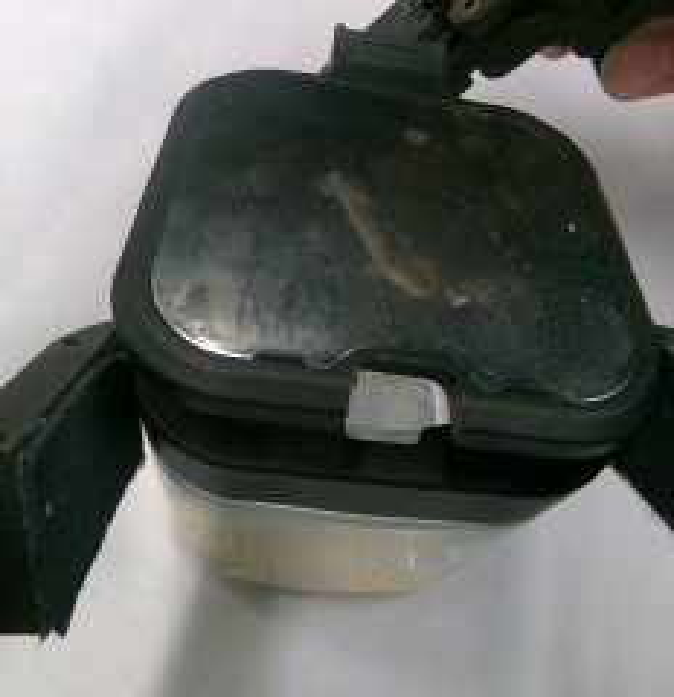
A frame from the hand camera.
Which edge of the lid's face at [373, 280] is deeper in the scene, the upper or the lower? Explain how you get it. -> Normal (right, down, forward): x=0.15, y=-0.51, z=-0.85
Result: upper
